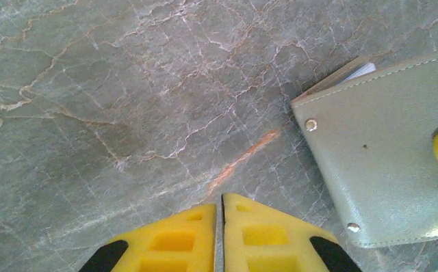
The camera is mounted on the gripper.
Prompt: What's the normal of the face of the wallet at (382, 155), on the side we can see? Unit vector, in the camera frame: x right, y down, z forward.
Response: x=-0.40, y=0.39, z=-0.83

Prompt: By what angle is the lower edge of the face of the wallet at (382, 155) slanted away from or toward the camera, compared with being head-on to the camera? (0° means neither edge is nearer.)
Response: 26° away

